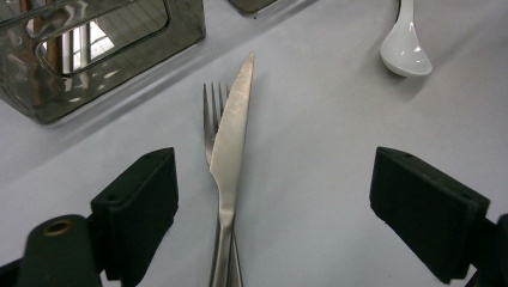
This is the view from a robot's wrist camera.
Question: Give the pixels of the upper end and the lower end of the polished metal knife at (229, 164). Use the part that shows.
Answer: (242, 51) and (216, 286)

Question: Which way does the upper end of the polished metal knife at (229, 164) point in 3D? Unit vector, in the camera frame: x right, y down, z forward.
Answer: (0.08, -0.96, 0.28)

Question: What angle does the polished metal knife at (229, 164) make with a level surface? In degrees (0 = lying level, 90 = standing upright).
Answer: 7°

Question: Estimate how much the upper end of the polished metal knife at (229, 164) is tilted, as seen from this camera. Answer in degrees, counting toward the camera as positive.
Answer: -13

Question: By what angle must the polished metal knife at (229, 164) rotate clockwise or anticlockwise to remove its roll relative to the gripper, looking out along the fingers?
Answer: turn it anticlockwise by 6°

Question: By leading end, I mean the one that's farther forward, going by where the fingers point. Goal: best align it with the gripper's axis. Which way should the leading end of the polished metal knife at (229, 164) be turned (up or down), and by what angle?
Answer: turn it down by 57°

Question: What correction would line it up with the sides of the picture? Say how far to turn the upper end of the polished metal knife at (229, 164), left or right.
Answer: turn it left by 6°

